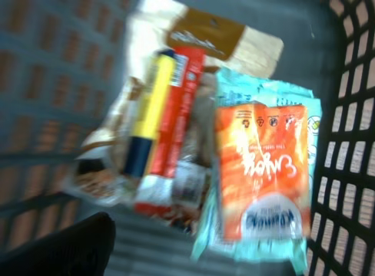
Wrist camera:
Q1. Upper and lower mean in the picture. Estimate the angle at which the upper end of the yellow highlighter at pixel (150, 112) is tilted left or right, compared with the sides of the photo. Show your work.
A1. Ends: upper (169, 49); lower (132, 176)
Result: Right by 16 degrees.

